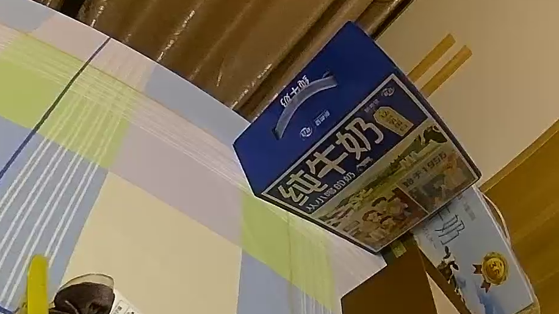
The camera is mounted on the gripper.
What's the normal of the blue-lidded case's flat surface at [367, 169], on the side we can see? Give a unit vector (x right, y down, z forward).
x=0.32, y=0.69, z=-0.65
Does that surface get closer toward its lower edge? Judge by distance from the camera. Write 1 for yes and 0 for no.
0
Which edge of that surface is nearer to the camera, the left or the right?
The left edge
